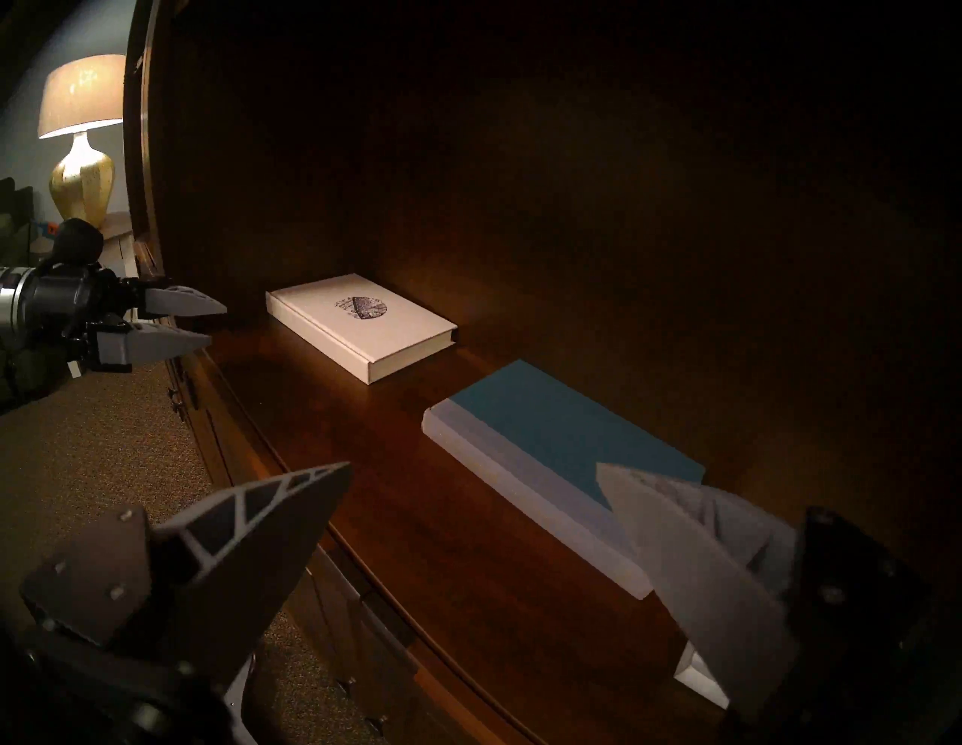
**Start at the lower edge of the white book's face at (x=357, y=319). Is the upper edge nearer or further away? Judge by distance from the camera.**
Further away.

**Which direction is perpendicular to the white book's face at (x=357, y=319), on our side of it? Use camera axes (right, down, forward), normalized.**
[0.17, -0.81, -0.55]

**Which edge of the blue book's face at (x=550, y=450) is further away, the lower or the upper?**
The upper edge.

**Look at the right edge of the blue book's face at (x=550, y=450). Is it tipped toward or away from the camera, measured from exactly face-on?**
Away from the camera.

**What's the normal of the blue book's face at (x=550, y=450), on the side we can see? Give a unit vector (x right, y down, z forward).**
[0.17, -0.82, -0.55]

